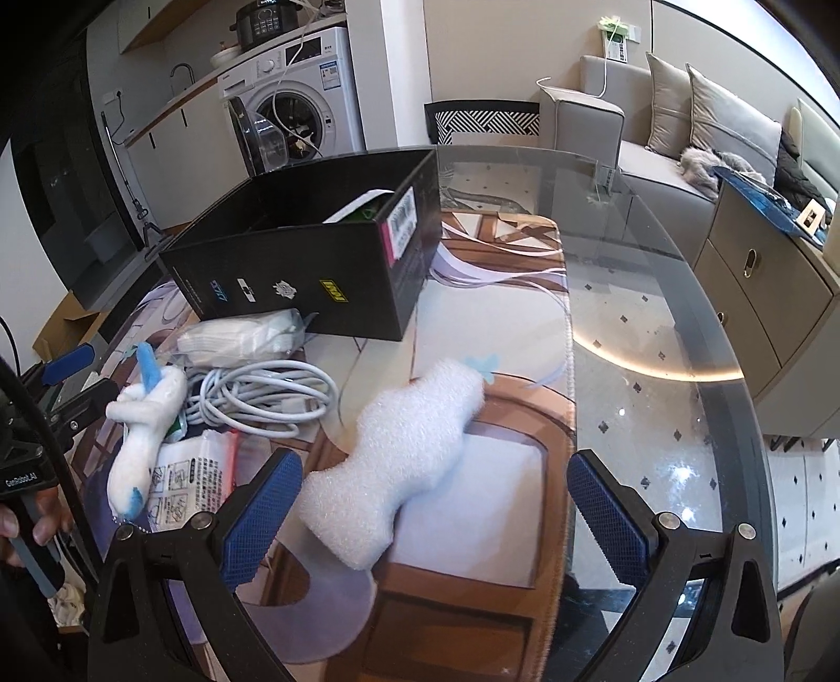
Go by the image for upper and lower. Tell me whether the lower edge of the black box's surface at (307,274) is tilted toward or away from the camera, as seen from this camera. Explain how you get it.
Normal (right, down, forward): x=-0.24, y=0.73, z=-0.64
Result: Away
